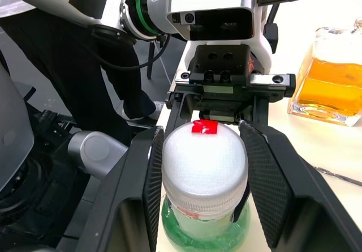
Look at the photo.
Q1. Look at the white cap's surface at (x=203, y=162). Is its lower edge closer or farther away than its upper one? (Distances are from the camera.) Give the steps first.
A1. Normal (right, down, forward): x=-0.14, y=-0.57, z=-0.81
Result: closer

